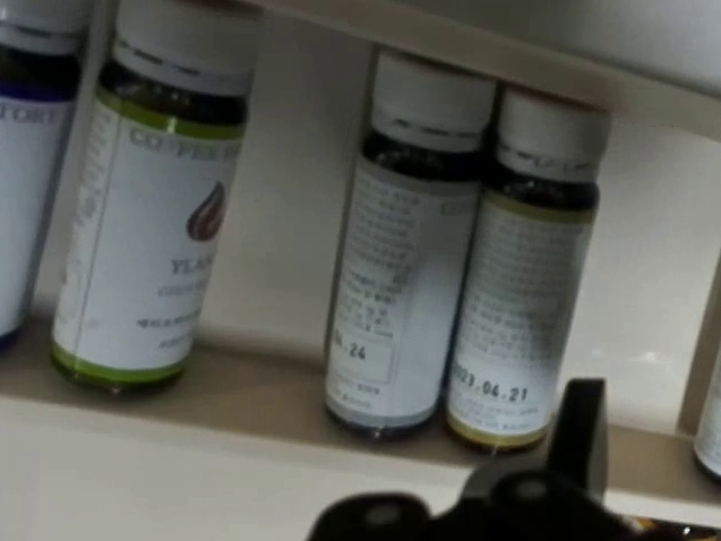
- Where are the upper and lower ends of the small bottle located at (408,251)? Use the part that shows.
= (436,63) and (380,438)
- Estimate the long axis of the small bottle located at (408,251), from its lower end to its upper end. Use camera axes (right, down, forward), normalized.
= x=0.12, y=-0.93, z=-0.35
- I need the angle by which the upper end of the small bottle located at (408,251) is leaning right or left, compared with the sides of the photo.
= 9° right
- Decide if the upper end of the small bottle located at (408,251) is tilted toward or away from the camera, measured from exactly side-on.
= toward
